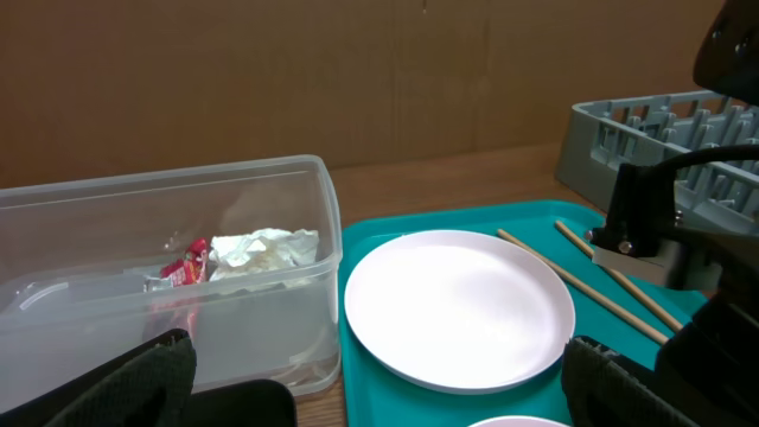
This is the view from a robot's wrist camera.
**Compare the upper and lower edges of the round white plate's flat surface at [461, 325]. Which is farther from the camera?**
the upper edge

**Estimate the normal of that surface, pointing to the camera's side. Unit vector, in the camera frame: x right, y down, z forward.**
x=-0.03, y=-0.85, z=-0.52

